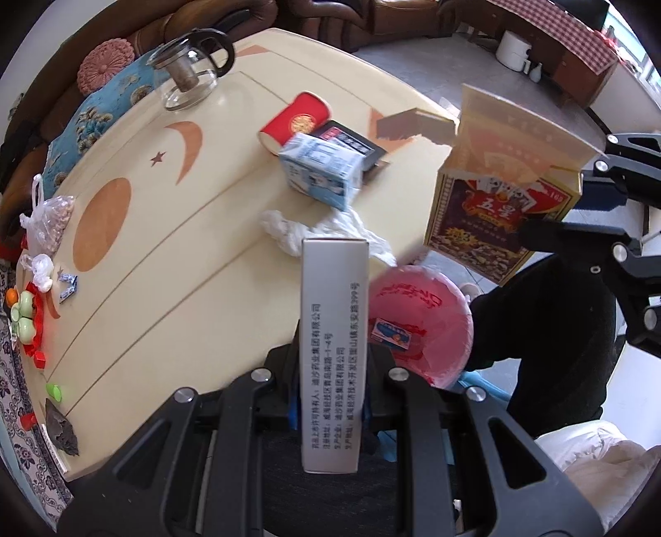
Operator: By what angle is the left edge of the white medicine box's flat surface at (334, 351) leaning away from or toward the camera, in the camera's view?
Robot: 1° toward
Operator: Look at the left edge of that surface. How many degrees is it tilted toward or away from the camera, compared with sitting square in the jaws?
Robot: 1° away
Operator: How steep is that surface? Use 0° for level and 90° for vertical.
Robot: 15°
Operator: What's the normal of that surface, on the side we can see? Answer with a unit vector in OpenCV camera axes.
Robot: x=-0.01, y=-0.03, z=-1.00
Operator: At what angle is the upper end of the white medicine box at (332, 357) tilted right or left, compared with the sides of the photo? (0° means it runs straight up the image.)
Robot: 1° right
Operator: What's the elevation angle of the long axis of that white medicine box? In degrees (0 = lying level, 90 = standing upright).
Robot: 14°
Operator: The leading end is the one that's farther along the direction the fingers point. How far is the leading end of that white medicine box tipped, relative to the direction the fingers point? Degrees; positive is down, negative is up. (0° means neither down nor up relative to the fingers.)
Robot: -72
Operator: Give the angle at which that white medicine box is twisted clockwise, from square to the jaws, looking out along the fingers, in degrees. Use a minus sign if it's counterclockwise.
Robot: 0
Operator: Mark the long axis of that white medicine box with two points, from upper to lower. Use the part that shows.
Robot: (334, 237) and (330, 474)
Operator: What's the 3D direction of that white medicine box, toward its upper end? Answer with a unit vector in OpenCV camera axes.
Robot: x=0.01, y=-1.00, z=0.03
